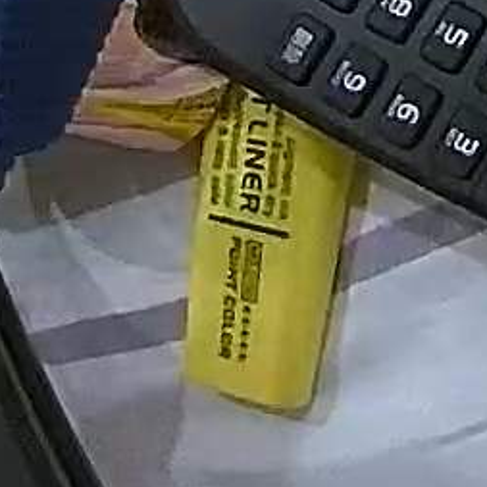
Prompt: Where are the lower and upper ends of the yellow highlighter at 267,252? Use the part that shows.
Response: 252,406 and 284,95

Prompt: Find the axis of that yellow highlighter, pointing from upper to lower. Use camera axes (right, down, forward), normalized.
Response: x=-0.14, y=0.98, z=0.16

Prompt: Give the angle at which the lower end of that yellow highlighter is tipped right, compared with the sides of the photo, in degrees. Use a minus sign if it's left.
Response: -6

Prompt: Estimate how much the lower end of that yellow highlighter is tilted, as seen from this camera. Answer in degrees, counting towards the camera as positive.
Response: -10

